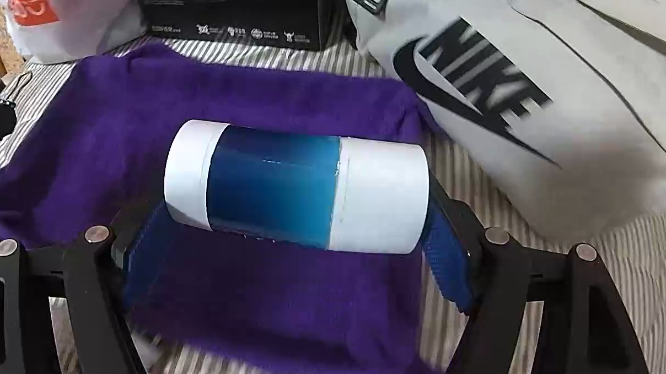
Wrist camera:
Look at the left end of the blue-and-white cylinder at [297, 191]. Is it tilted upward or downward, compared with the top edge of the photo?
up
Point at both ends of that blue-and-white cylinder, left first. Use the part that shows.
[166, 164] and [431, 206]
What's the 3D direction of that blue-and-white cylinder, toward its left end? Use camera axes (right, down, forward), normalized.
[-0.99, -0.14, -0.05]
